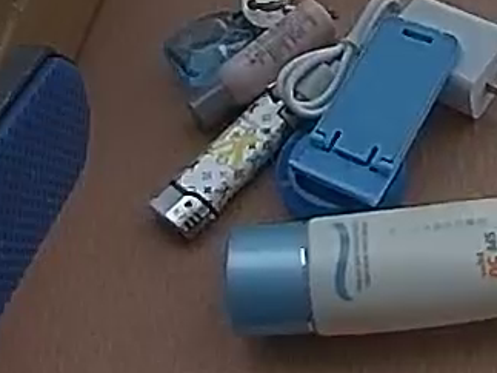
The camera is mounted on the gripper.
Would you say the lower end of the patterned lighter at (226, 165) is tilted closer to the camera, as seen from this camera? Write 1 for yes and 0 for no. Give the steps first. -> Ends: lower (169, 227); upper (283, 103)
Axis, upper to lower (right, down, forward): [-0.64, 0.73, -0.24]
Result: 1
